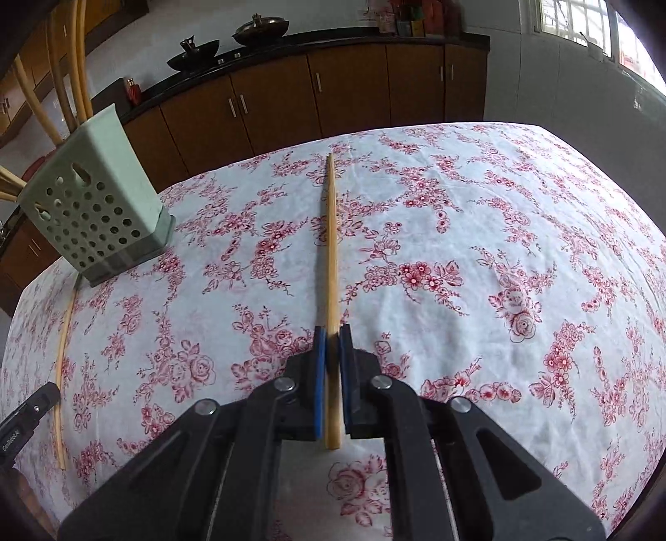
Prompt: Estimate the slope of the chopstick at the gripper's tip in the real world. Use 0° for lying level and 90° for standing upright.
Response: 1 deg.

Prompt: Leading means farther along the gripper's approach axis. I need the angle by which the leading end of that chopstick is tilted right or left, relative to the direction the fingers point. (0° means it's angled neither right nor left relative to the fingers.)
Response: 0 deg.

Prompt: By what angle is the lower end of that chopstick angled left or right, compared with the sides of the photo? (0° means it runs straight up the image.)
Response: 1 deg right.

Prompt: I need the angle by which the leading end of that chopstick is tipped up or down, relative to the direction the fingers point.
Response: 35 deg up.

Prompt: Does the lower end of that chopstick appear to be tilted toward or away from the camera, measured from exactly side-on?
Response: Toward.

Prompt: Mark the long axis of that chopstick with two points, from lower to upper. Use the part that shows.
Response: (334, 449) and (331, 154)

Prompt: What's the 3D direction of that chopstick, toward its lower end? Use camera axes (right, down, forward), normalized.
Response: (0.01, 0.77, -0.64)

